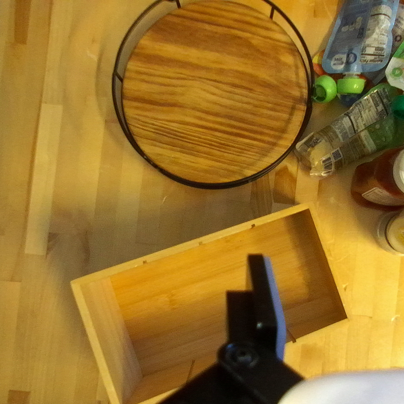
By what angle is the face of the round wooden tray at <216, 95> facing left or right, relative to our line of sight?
left by 1 degree
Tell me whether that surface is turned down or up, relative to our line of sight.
up
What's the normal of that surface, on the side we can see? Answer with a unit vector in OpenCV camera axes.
[-0.05, -0.09, -0.99]
